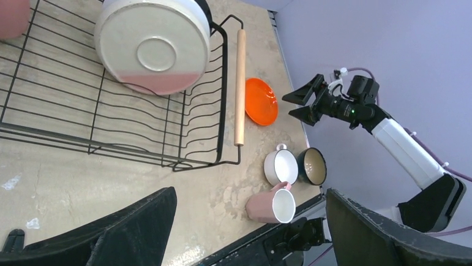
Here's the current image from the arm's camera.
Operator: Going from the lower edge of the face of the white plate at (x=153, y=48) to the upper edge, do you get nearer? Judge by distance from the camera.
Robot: Yes
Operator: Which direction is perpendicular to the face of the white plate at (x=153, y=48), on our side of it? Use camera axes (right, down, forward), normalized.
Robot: (0.20, 0.74, -0.65)
